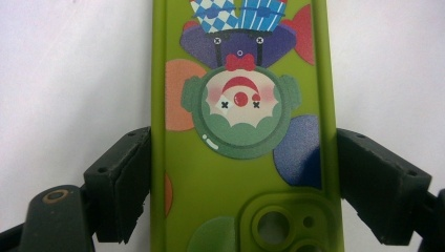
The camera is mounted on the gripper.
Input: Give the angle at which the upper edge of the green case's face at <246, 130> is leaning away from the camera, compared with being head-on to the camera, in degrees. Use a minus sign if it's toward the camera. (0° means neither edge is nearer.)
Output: 6
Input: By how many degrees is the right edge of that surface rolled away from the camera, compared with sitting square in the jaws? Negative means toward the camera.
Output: 0
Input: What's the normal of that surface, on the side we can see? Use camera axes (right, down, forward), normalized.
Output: x=0.01, y=-0.12, z=-0.99
